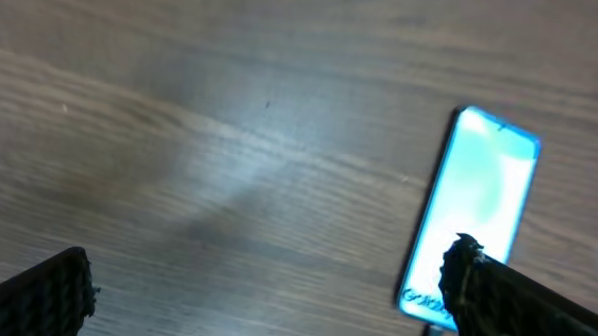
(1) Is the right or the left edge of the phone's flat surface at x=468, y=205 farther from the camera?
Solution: Right.
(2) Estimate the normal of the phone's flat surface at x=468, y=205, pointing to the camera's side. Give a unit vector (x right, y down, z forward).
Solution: x=0.28, y=0.02, z=-0.96
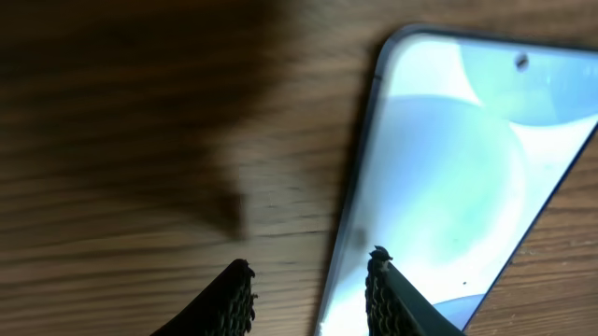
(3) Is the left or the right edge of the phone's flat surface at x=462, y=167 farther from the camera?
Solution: Right.
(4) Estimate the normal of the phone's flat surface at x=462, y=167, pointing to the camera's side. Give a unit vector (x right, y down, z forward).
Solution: x=0.15, y=0.48, z=-0.87
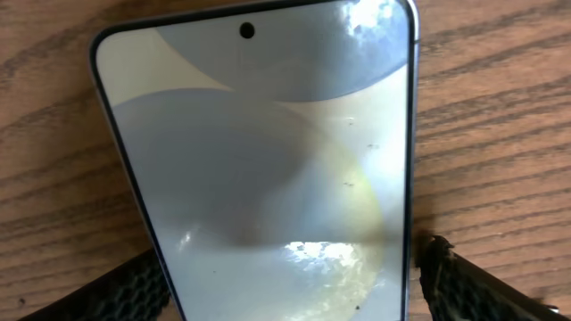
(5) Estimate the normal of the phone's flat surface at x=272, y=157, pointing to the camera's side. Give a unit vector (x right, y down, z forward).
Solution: x=0.01, y=0.38, z=-0.93
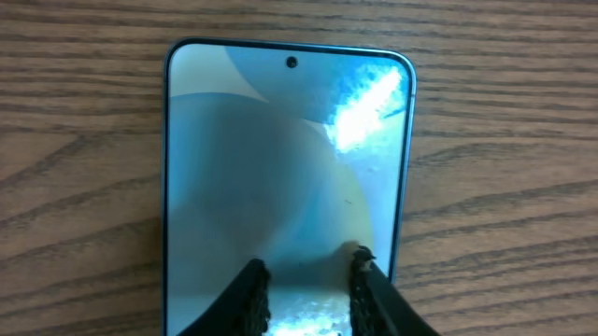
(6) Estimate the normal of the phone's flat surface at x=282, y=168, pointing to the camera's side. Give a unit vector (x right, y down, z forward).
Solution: x=0.04, y=0.17, z=-0.99
